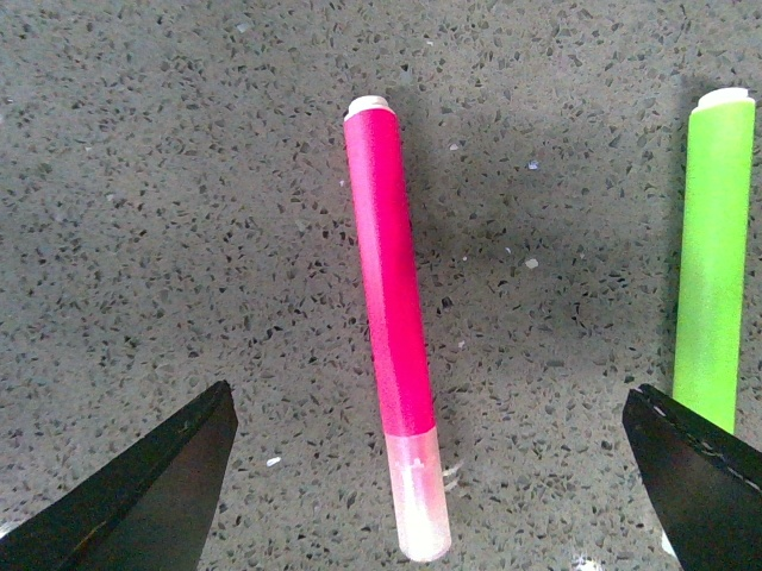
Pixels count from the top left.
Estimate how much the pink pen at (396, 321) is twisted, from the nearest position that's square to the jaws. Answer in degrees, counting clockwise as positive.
-9
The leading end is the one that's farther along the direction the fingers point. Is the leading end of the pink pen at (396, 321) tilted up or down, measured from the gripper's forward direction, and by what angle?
59° up
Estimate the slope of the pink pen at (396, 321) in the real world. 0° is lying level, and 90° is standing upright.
2°
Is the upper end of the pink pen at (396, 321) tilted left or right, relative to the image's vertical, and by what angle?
7° left
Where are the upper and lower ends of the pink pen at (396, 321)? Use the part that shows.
(368, 96) and (424, 561)
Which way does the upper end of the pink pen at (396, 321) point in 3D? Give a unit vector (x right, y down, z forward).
[-0.12, -0.99, 0.02]
